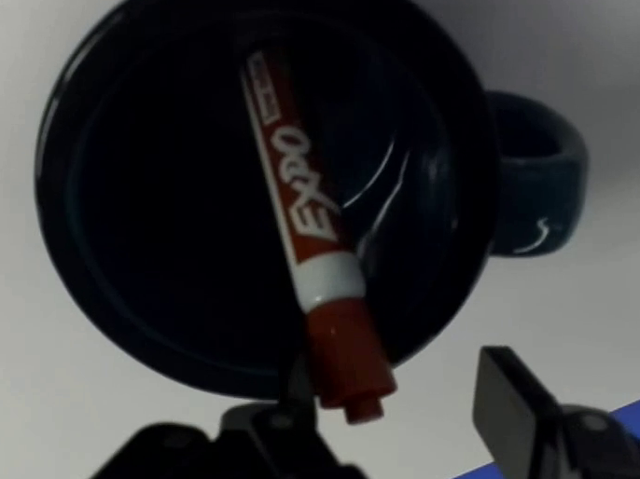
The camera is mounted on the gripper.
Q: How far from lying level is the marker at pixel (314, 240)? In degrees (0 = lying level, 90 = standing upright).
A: 51 deg
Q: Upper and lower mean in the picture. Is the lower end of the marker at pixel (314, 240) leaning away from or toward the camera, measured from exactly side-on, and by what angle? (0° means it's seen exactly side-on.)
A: 28 deg toward
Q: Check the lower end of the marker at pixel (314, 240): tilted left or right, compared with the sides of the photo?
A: right
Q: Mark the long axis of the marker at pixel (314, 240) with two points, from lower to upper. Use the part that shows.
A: (368, 421) and (256, 50)
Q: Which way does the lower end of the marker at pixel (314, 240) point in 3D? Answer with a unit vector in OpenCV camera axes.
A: (0.27, 0.86, -0.43)
